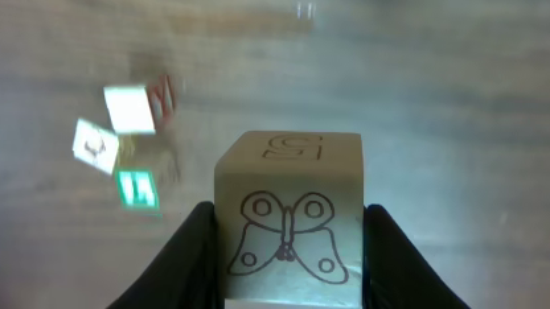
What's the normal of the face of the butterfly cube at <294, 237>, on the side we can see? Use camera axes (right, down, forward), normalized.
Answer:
(-0.13, 0.19, -0.97)
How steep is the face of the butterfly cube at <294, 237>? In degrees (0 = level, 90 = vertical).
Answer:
21 degrees
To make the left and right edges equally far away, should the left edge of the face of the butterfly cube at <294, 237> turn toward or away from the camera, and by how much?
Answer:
turn it toward the camera by 5 degrees
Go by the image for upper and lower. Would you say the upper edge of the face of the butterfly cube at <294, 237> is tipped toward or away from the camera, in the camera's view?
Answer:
toward
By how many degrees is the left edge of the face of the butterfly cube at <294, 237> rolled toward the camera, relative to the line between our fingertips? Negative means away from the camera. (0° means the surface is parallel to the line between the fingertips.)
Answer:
-3
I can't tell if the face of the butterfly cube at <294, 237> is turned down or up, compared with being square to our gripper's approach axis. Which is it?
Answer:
up
